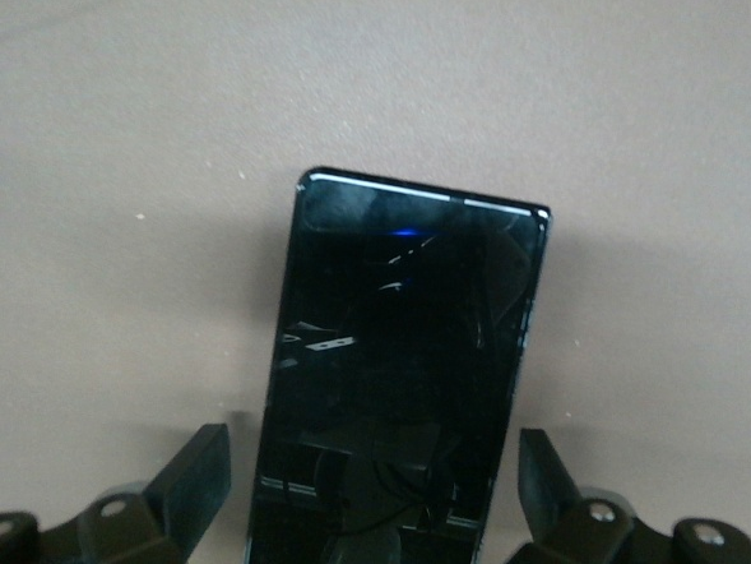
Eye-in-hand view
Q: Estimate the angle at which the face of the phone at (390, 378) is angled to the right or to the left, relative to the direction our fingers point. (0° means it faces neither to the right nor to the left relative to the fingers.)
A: Left by 2°
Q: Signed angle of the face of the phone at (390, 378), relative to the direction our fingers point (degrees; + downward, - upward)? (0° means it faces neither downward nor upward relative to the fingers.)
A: 2
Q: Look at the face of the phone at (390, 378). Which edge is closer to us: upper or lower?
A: Upper
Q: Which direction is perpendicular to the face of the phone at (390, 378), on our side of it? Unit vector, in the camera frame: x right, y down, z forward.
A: [-0.10, 0.19, -0.98]
